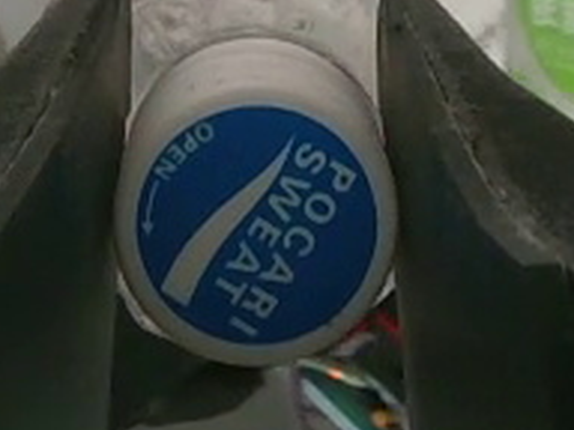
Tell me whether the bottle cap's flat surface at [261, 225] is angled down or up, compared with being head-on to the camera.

Down

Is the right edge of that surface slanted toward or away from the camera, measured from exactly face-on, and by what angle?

1 deg away from the camera

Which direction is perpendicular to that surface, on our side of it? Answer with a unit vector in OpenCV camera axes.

x=0.04, y=0.34, z=-0.94

